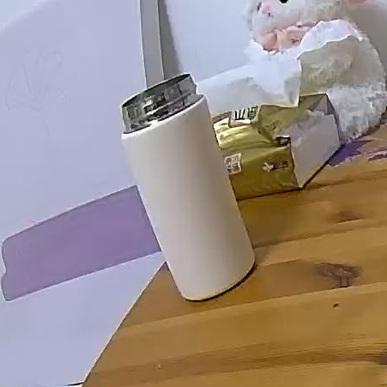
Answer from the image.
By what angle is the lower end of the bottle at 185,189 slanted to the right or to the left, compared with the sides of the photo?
Right by 15°.
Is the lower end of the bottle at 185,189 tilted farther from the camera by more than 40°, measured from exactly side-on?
No.
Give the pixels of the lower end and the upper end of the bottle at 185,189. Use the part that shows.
218,294 and 161,82
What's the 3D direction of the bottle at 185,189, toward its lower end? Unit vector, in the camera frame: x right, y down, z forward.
[0.31, 0.90, 0.31]
